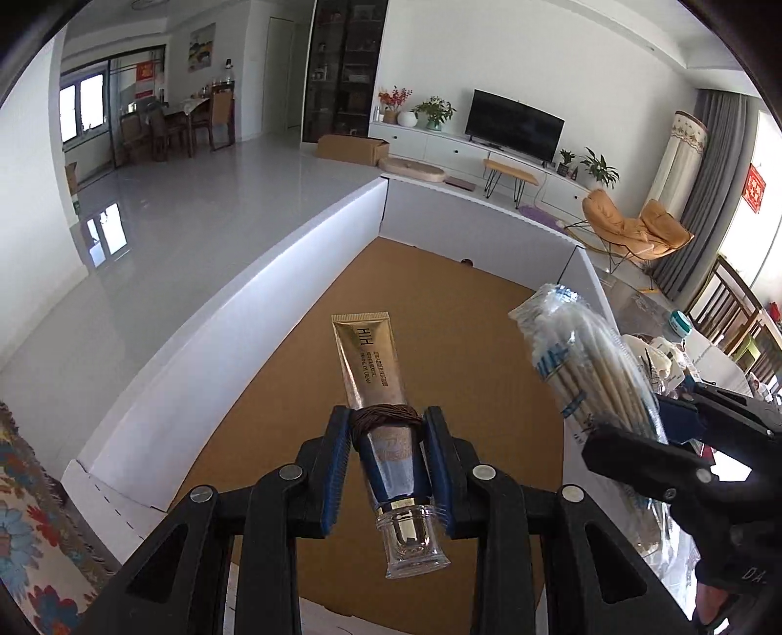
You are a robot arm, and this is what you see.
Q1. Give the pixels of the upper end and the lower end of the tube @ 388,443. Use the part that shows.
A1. 362,309 and 417,575

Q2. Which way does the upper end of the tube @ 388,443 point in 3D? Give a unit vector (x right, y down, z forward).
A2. [-0.19, -0.68, 0.71]

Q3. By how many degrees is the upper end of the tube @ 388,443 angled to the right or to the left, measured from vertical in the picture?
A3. 12 degrees left

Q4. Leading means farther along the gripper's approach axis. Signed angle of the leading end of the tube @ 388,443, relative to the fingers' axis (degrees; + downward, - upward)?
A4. -32

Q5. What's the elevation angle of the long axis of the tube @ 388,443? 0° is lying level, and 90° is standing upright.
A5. 1 degree

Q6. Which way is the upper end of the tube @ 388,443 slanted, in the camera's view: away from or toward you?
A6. away

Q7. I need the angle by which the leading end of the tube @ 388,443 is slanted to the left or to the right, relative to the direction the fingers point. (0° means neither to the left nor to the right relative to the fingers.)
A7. 11 degrees left

